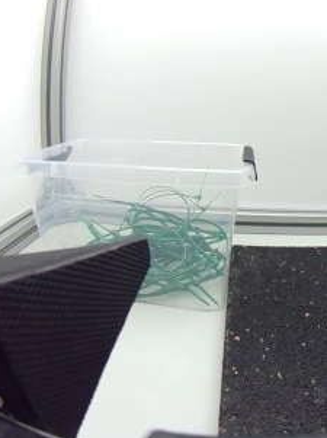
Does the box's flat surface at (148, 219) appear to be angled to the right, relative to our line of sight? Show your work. Normal (right, down, forward): x=-0.25, y=0.48, z=-0.84
Result: no
